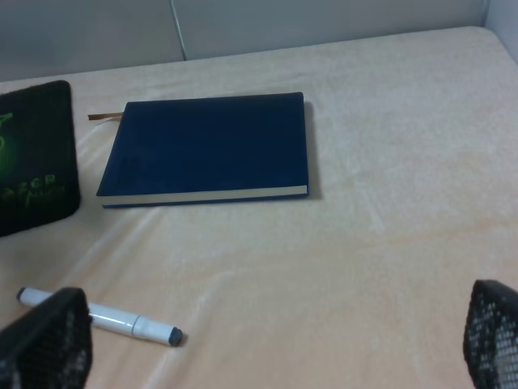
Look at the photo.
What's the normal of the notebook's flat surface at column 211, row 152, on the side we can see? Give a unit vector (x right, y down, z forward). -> [-0.09, -0.68, -0.73]
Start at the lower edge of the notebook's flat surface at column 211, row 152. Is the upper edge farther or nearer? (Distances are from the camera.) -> farther
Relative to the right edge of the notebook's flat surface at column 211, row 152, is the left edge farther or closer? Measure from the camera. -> farther
